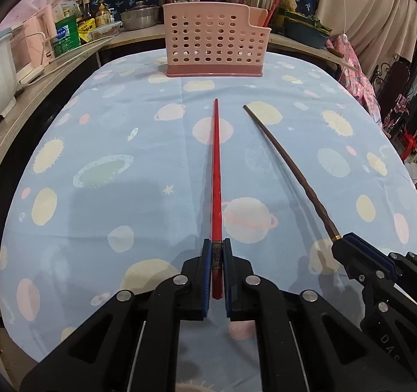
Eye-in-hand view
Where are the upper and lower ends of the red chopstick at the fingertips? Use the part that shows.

(216, 99) and (216, 298)

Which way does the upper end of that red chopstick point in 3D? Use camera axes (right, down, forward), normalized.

x=0.02, y=-0.82, z=0.57

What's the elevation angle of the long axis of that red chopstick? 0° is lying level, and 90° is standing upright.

5 degrees

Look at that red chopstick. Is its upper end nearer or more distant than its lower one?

more distant

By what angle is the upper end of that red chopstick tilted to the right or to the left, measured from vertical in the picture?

0 degrees

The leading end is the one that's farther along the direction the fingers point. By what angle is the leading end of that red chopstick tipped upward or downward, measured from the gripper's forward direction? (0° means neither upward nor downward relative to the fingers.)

40 degrees up

